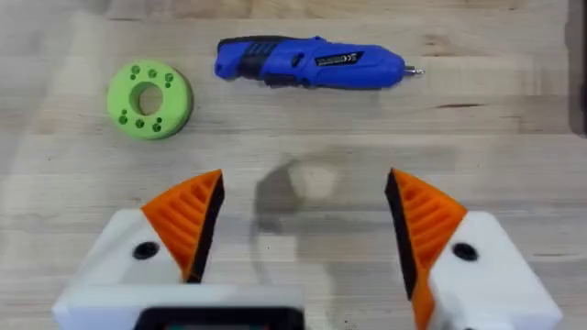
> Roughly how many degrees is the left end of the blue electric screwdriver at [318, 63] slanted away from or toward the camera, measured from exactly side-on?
0 deg
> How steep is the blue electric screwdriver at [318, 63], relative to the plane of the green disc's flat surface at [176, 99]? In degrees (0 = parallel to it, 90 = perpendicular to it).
1 deg
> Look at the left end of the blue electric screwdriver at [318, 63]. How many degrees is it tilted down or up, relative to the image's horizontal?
5 deg up
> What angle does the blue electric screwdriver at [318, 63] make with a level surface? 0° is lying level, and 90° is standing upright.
1 deg
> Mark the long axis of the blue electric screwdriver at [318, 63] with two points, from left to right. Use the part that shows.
[215, 55] and [423, 72]
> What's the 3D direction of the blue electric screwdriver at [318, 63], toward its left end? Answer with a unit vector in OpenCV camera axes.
x=-0.99, y=-0.09, z=0.04
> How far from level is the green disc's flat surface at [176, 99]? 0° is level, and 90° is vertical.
0 deg
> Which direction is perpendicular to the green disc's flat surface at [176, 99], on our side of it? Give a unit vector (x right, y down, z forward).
x=-0.03, y=-0.02, z=-1.00
